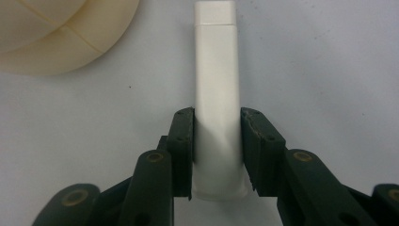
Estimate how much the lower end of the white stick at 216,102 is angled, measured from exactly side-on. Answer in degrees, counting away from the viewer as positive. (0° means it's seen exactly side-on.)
1
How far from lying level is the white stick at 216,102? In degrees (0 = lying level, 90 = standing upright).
2 degrees
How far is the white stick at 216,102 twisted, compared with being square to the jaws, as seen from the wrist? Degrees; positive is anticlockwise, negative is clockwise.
3
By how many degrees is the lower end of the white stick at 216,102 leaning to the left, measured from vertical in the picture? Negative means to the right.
-2
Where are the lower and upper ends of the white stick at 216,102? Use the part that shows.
219,200 and 212,0
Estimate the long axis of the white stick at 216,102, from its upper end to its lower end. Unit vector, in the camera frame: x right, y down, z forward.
[0.04, 1.00, 0.07]
